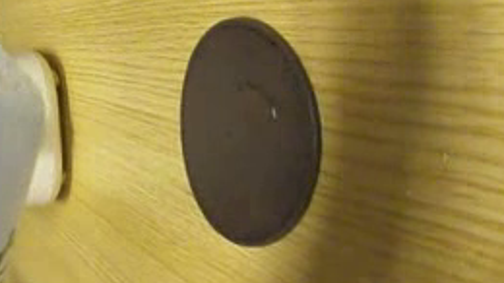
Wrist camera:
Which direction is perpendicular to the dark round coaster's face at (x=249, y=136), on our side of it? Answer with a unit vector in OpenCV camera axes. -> x=-0.78, y=0.12, z=-0.62
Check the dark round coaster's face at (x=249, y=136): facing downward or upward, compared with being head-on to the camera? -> down
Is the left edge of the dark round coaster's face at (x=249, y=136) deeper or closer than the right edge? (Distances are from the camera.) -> deeper
